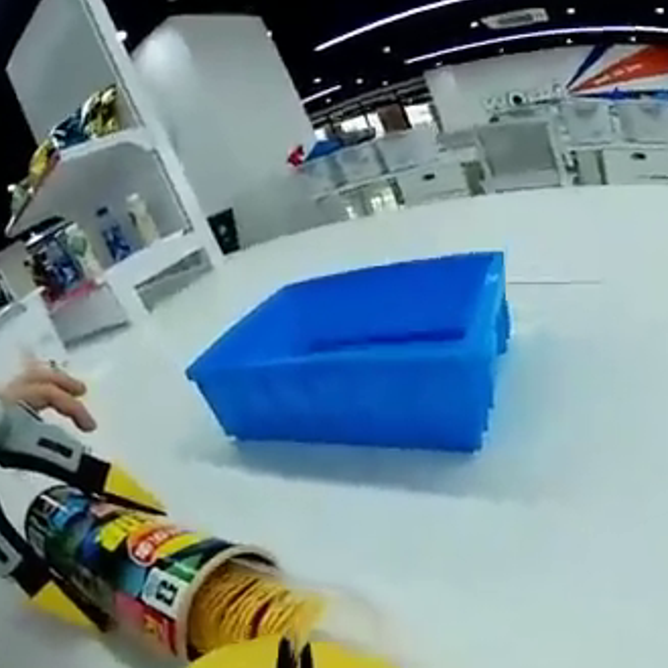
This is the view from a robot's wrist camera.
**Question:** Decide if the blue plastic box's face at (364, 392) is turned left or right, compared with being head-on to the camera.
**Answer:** left

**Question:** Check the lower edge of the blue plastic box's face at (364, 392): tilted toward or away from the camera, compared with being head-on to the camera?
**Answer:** away from the camera

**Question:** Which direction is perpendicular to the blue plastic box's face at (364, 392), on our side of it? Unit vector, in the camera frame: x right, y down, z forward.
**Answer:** (-0.38, 0.56, -0.73)

